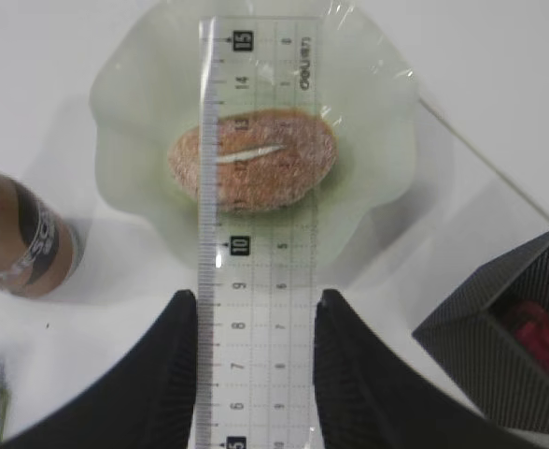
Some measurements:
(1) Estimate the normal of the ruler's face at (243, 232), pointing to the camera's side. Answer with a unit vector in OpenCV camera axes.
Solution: (0.09, 0.11, -0.99)
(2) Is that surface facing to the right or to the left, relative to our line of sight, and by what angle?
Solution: To the right by 1°.
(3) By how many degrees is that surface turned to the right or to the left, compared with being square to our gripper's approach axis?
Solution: To the right by 2°.
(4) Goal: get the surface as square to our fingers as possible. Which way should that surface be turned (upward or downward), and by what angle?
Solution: Turn it downward by 20°.
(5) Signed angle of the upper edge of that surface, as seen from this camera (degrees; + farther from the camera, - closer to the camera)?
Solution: -8
